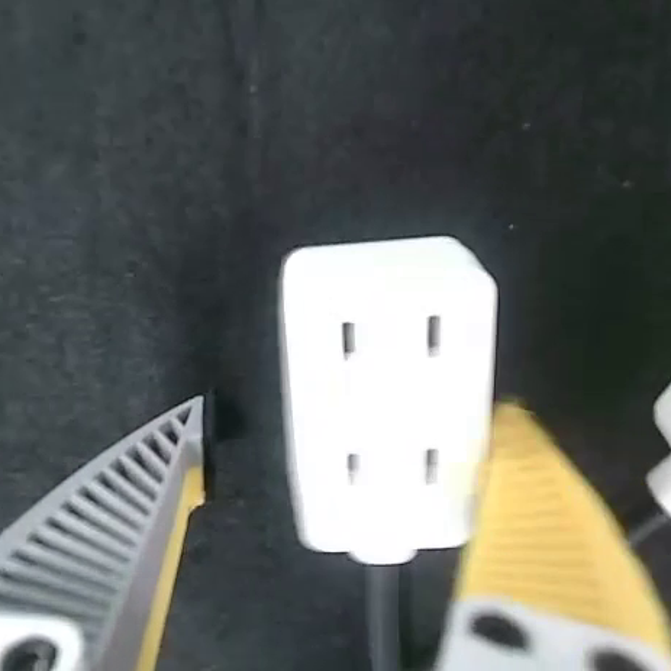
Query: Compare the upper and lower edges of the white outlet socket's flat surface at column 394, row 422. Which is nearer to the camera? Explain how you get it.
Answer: Normal (right, down, forward): (0.05, 0.41, -0.91)
Result: Upper
